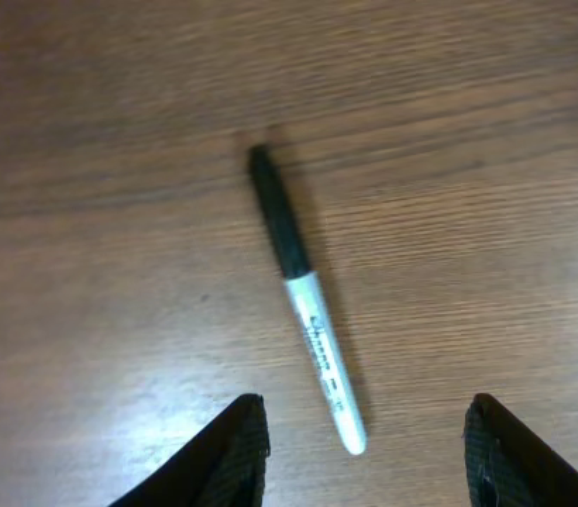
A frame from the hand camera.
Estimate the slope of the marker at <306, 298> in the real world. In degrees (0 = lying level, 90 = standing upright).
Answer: 2°.
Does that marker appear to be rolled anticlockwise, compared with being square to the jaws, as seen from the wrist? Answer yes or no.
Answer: Yes.
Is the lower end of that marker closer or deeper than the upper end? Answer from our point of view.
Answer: Deeper.
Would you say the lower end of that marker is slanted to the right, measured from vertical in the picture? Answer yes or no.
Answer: Yes.
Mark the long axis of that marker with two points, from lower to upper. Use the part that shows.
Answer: <360, 454> and <255, 145>
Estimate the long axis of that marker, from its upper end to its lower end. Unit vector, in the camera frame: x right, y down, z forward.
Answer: (0.31, 0.94, 0.14)
